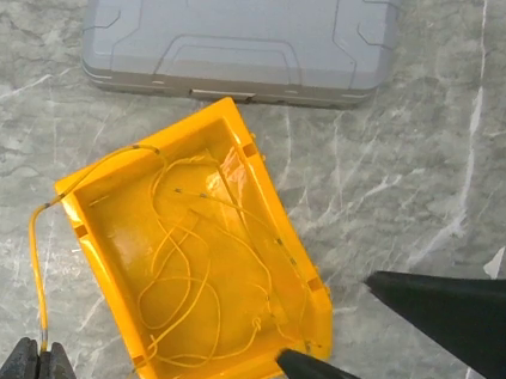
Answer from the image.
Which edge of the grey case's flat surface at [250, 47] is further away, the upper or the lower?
Upper
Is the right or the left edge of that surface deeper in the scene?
Right
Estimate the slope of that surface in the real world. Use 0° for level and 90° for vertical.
1 degree
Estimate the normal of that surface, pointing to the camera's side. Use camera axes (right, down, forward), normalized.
x=0.19, y=-0.12, z=-0.97
